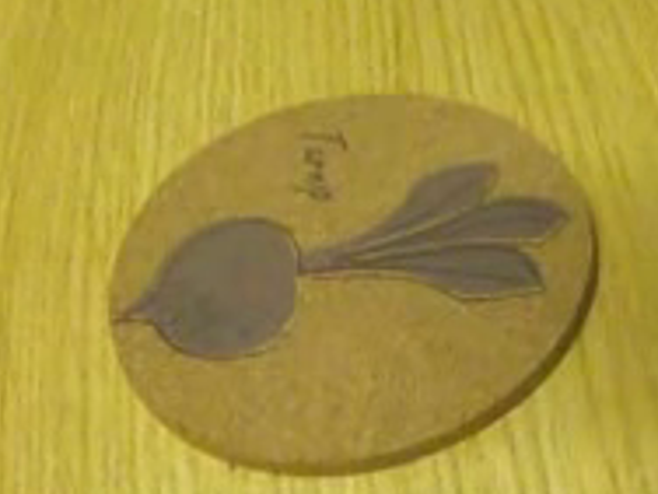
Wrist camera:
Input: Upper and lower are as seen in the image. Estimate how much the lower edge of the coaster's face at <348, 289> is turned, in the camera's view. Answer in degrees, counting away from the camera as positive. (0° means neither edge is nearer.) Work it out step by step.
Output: Normal (right, down, forward): (-0.22, -0.59, -0.78)
Result: -35
